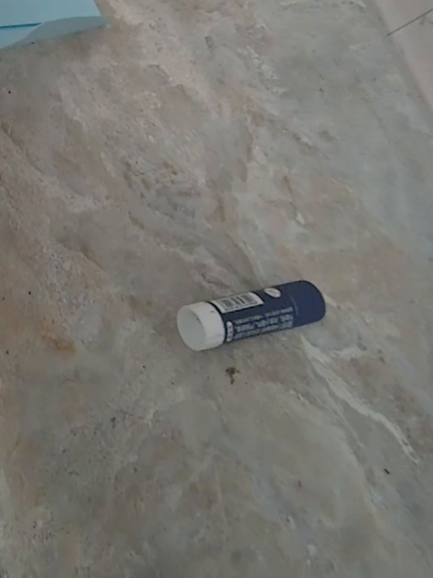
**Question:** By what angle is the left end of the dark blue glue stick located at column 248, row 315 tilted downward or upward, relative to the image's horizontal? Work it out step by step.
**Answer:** Ends: left column 178, row 332; right column 323, row 297
Result: Downward by 13 degrees.

